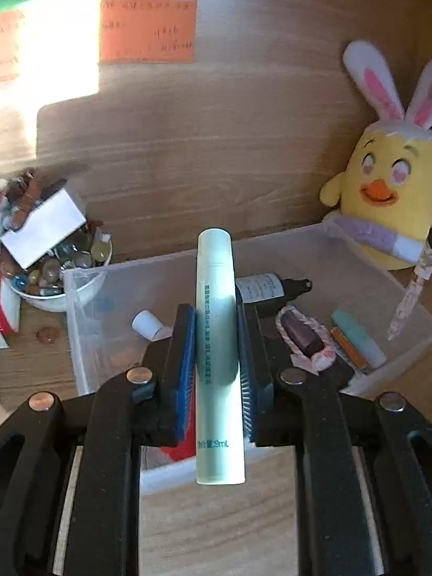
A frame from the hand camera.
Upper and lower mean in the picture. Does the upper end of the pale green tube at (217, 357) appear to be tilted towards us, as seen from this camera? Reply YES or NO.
NO
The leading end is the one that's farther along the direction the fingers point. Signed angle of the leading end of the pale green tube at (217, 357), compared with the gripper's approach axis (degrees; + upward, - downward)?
37
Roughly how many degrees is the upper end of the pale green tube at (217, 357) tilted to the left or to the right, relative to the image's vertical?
1° left.
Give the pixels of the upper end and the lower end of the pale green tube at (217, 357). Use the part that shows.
(214, 228) and (220, 484)
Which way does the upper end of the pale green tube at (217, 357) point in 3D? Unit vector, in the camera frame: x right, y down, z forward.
[-0.02, -0.89, 0.46]
